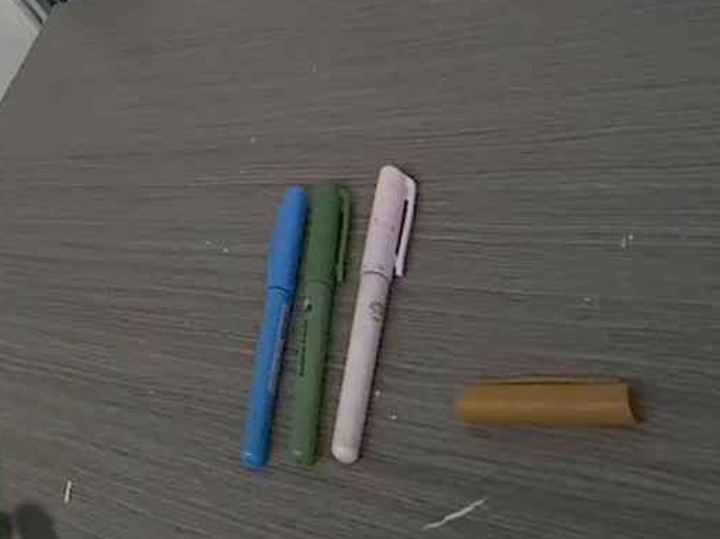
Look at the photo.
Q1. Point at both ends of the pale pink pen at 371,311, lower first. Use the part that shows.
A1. 339,461 and 401,167

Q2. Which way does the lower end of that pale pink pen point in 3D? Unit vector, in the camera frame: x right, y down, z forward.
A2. [-0.22, 0.84, -0.49]

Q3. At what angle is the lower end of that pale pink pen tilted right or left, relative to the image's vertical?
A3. 12° left.

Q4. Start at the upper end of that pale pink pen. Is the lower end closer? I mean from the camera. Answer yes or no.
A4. Yes.

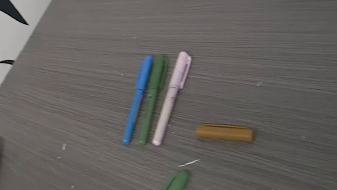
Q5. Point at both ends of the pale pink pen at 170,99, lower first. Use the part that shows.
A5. 154,145 and 187,52

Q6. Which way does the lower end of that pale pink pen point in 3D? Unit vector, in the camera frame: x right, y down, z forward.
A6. [-0.29, 0.84, -0.46]

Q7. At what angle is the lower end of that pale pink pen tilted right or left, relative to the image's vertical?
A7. 19° left.

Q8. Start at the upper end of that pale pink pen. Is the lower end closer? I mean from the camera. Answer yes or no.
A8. Yes.

